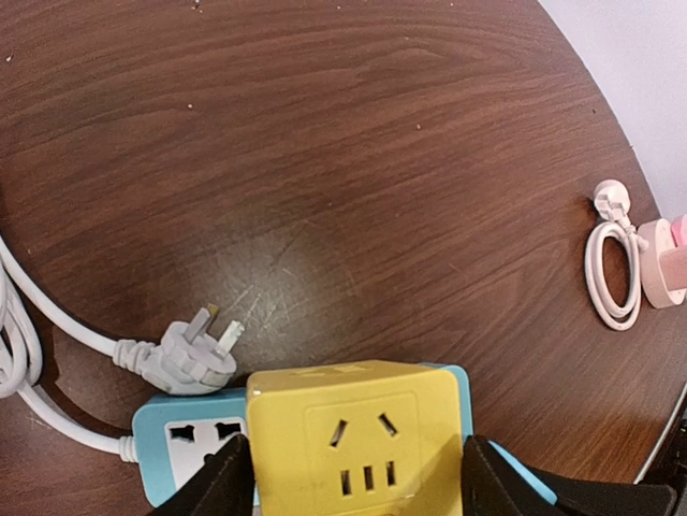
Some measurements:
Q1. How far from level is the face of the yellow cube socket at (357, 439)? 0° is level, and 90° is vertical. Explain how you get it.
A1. Normal (right, down, forward): (0.24, -0.20, -0.95)
Up: (0.31, -0.22, -0.92)
Result: 5°

